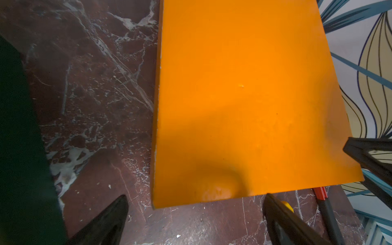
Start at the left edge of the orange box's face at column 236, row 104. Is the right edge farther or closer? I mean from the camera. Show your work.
Normal (right, down, forward): x=0.34, y=-0.22, z=-0.91
Result: farther
